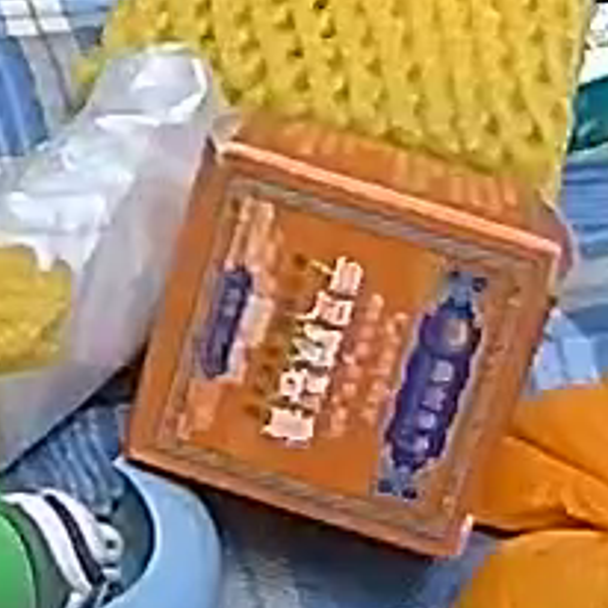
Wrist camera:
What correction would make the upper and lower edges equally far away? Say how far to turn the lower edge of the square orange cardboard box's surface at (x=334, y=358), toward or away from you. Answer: Turn it 13° toward me.
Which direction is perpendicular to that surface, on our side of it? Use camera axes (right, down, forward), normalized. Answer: [-0.07, 0.20, -0.98]
